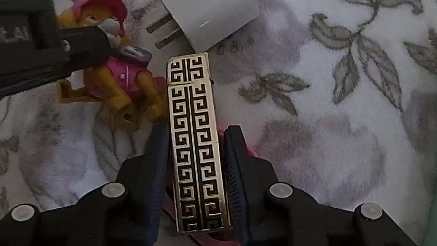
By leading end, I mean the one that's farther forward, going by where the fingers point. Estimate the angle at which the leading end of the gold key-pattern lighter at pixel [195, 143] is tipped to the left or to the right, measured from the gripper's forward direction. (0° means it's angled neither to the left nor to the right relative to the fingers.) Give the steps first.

Ends: upper [187, 54]; lower [204, 233]
Axis, lower to upper (right, down, forward): (-0.12, -0.90, 0.42)
Fingers: (-0.08, -0.47, 0.88)
Result: left by 6°

